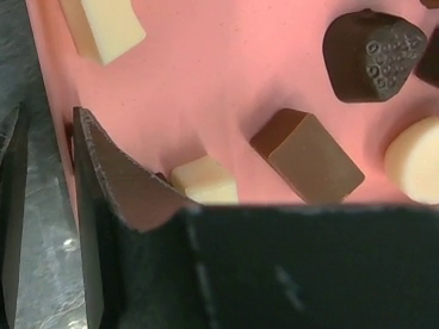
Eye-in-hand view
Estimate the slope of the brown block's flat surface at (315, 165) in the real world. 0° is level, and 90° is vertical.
9°.
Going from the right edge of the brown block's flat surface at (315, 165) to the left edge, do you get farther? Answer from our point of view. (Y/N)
N
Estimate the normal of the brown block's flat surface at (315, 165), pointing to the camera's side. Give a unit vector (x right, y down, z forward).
x=0.52, y=0.23, z=-0.82
